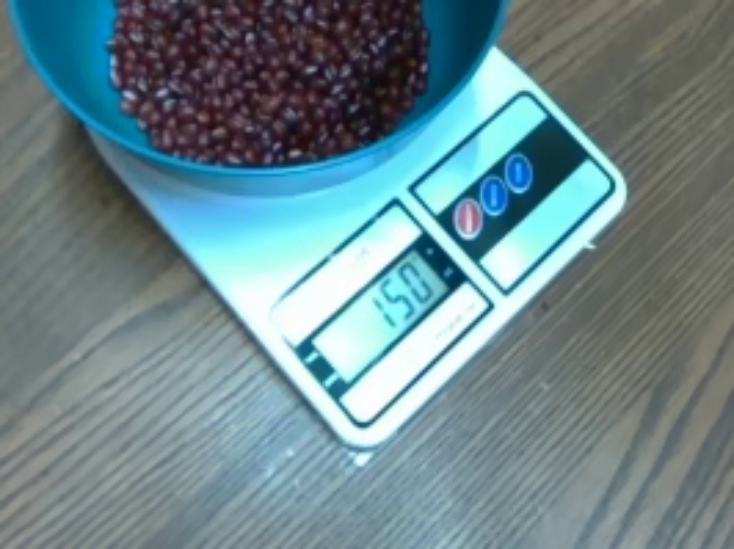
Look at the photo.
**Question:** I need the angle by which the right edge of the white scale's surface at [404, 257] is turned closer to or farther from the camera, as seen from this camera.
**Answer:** 8° farther.

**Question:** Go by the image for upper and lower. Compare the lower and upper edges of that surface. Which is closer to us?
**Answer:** Lower.

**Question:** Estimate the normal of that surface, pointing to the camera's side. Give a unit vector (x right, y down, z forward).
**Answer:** [0.09, -0.21, -0.97]

